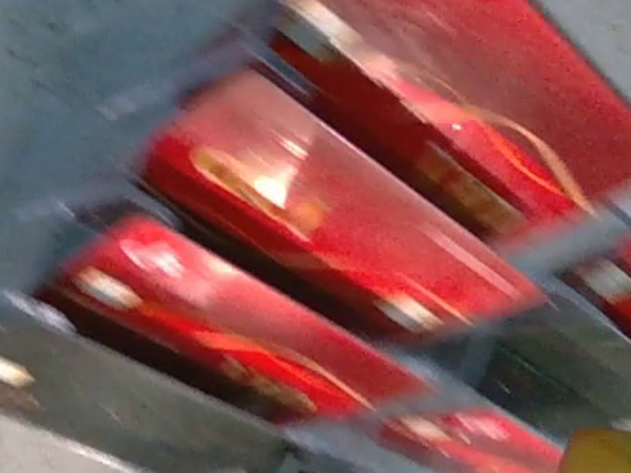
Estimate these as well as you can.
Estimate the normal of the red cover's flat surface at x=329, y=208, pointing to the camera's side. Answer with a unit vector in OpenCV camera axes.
(0.01, 0.80, -0.60)
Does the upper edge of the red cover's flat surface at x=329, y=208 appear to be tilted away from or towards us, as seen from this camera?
Towards us.
